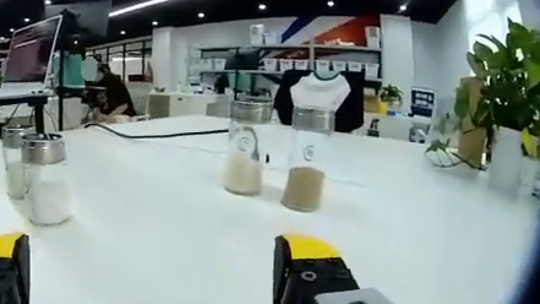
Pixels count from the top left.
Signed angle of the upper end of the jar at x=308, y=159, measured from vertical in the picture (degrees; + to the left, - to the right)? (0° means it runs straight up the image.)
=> -8
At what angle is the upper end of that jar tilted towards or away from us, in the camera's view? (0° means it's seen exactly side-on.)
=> towards by 15°
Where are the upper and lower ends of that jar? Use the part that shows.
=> x=313, y=107 and x=299, y=210
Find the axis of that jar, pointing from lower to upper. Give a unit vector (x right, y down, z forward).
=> x=0.09, y=-0.97, z=-0.24
